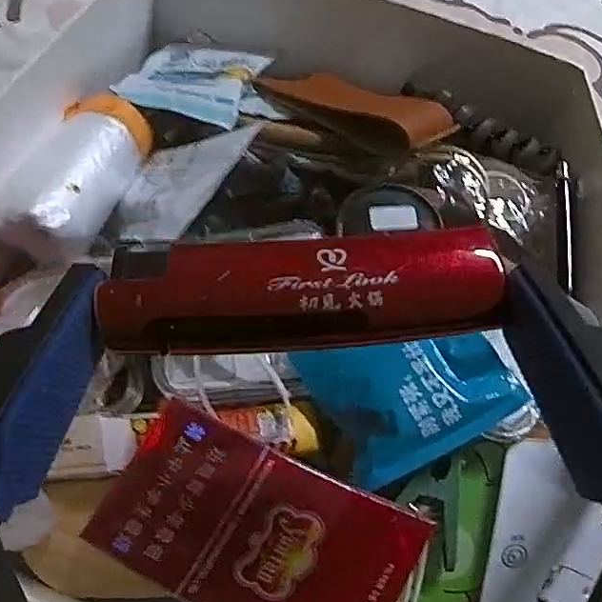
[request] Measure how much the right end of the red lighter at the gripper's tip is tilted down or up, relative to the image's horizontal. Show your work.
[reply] Ends: right 504,271; left 95,305
Result: Up by 5 deg
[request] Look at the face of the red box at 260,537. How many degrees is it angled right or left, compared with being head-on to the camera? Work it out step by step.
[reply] Normal (right, down, forward): x=0.09, y=-0.35, z=-0.93
Result: Right by 1 deg
